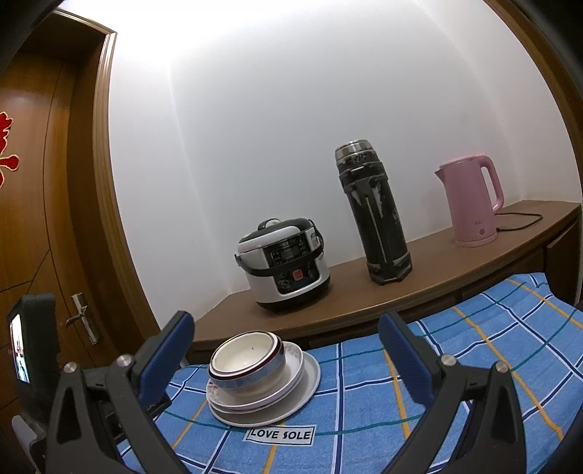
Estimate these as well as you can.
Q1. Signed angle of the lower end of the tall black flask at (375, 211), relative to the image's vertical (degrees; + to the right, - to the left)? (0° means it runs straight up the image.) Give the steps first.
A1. Ends: lower (395, 282); upper (348, 142)
Result: 19

